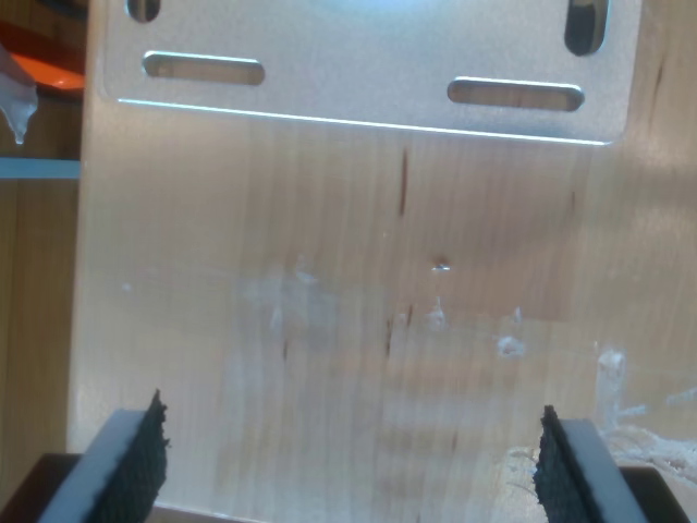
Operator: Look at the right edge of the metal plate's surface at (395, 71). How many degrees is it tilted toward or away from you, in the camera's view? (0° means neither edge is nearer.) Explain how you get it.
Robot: Normal (right, down, forward): x=-0.14, y=0.21, z=-0.97
Result: toward by 4 degrees
